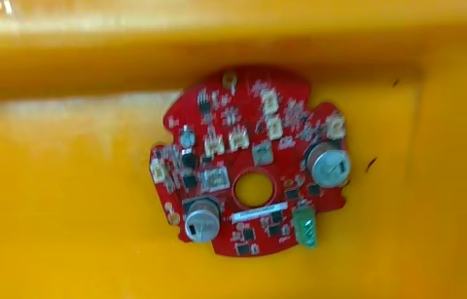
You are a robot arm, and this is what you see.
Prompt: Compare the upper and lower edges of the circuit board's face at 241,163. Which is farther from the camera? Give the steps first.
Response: Normal (right, down, forward): [0.03, 0.25, -0.97]
Result: lower

